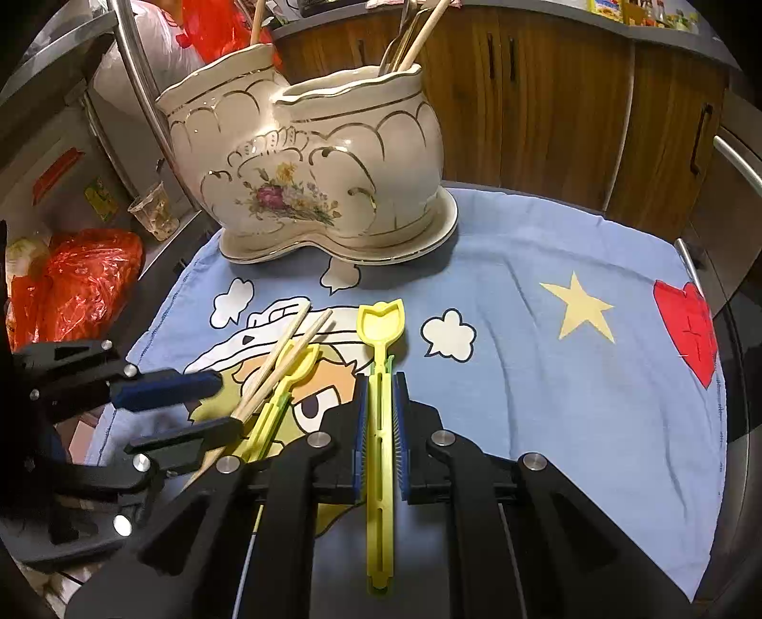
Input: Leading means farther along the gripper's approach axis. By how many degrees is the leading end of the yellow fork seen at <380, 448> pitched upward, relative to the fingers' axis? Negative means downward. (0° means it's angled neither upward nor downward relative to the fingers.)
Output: 35
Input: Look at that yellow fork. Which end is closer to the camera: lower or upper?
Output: lower
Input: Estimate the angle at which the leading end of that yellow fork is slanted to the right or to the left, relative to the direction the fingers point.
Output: 0 deg
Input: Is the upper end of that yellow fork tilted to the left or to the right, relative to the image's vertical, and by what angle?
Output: 0 deg
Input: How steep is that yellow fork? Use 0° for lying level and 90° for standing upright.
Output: 4 deg
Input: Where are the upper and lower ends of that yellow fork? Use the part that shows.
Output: <379, 299> and <379, 593>
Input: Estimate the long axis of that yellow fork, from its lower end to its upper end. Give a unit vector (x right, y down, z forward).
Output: (-0.01, -0.76, 0.65)
